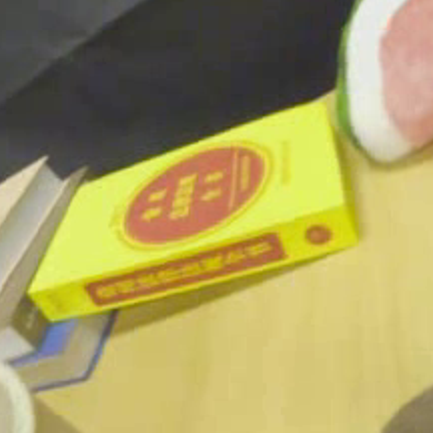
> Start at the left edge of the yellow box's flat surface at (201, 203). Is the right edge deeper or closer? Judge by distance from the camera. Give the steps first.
Normal (right, down, forward): [-0.41, -0.74, -0.54]
Result: Closer.
